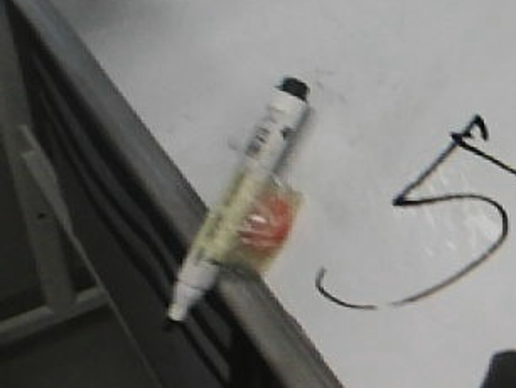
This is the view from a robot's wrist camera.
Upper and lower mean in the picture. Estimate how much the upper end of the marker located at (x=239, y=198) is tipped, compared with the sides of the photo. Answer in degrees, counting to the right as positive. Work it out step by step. Ends: upper (x=302, y=82); lower (x=171, y=320)
Result: 29
